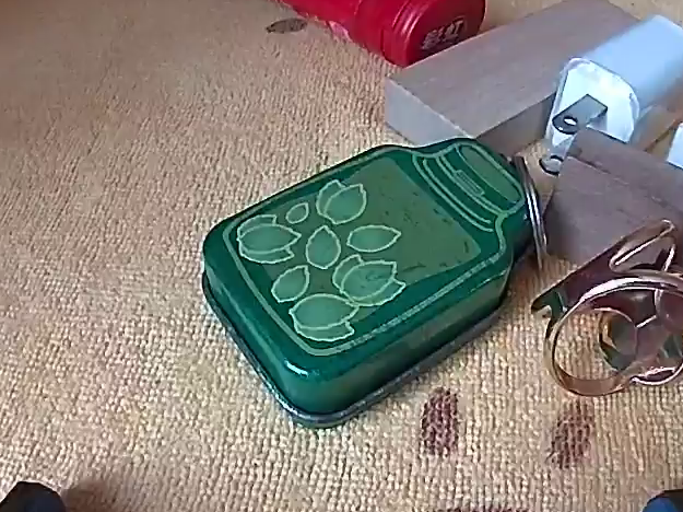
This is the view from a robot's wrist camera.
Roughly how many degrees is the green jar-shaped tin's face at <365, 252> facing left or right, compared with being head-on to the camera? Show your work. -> Normal (right, down, forward): (0.00, -0.63, -0.78)
Result: 2° right
